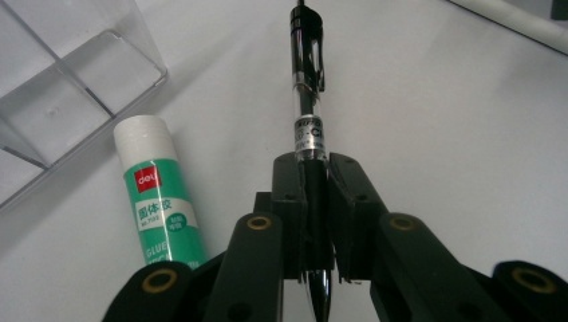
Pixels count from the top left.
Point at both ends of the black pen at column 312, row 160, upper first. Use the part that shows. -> column 302, row 0 and column 323, row 321
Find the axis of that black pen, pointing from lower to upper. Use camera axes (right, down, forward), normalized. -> x=-0.02, y=-0.92, z=0.40
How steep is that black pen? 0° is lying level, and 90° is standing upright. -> 2 deg
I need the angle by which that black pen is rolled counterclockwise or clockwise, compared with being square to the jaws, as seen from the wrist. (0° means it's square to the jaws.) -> 2 deg counterclockwise
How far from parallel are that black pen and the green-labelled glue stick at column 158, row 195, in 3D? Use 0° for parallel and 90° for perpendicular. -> 22 deg
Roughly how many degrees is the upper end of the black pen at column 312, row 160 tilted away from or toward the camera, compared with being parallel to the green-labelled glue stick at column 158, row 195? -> 7 deg away from the camera
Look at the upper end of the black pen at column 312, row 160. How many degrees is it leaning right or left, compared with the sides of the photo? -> 4 deg left
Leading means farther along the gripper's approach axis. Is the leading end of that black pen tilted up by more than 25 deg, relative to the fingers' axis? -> Yes
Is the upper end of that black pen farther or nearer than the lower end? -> Farther
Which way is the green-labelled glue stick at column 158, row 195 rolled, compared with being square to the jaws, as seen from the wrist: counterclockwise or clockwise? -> Counterclockwise
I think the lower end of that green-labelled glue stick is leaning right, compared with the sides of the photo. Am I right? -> Yes
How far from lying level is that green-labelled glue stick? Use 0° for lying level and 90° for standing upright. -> 0 deg
